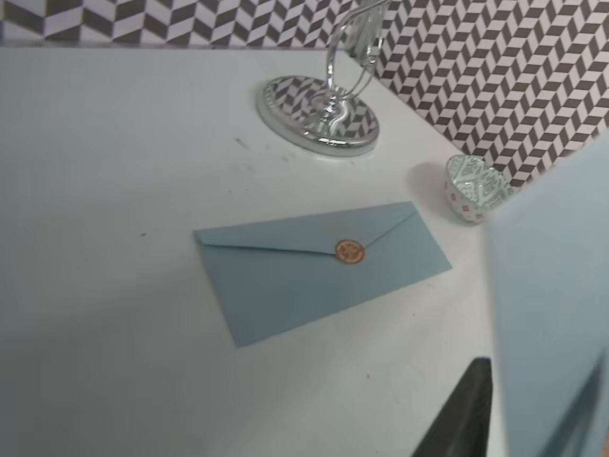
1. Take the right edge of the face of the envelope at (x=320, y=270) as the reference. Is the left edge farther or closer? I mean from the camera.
closer
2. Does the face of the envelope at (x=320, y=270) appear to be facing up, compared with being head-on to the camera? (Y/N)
Y
